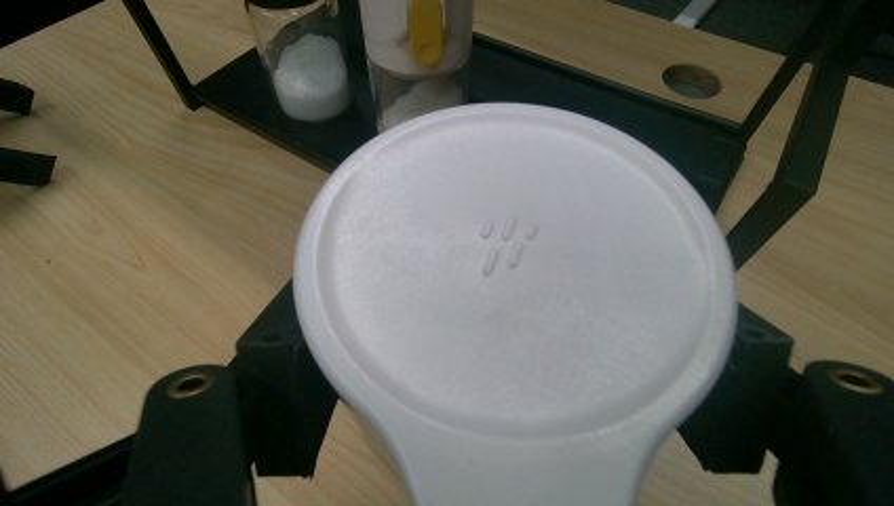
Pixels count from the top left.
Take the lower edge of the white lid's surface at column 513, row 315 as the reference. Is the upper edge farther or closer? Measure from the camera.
Farther
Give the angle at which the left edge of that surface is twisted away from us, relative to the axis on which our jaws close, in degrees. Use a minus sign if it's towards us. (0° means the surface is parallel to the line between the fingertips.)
2
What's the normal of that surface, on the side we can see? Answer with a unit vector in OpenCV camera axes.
[-0.02, -0.52, -0.85]
